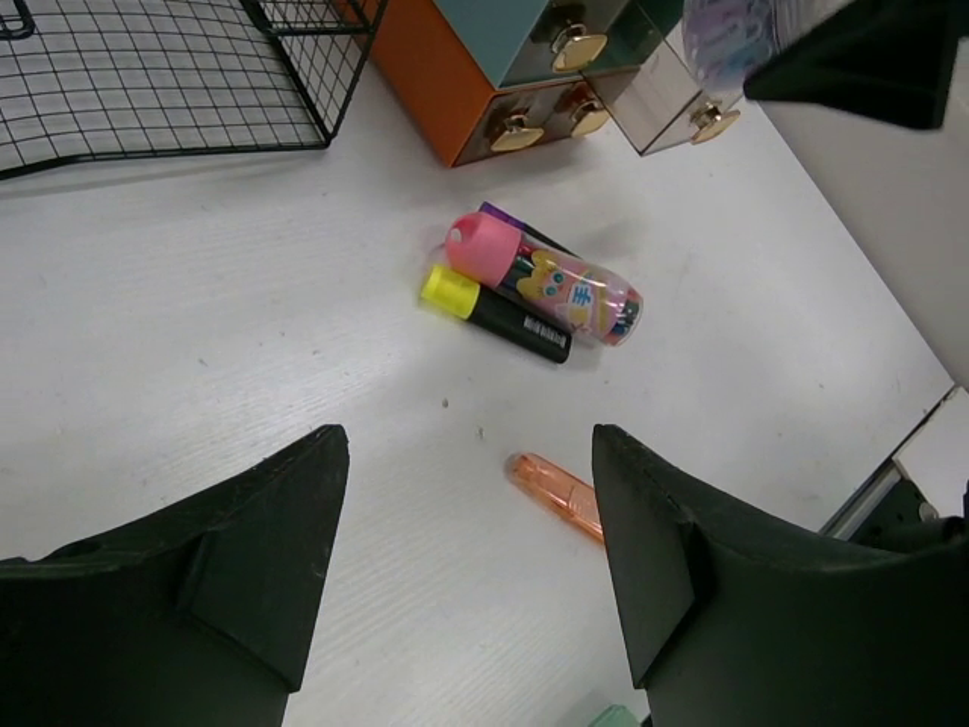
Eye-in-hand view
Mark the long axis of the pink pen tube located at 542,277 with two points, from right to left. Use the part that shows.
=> 637,322 and 447,233
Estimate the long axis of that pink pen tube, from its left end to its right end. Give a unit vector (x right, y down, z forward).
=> x=0.90, y=0.38, z=0.20
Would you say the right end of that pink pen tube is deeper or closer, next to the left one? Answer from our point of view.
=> Deeper
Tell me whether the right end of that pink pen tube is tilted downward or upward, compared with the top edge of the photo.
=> Downward
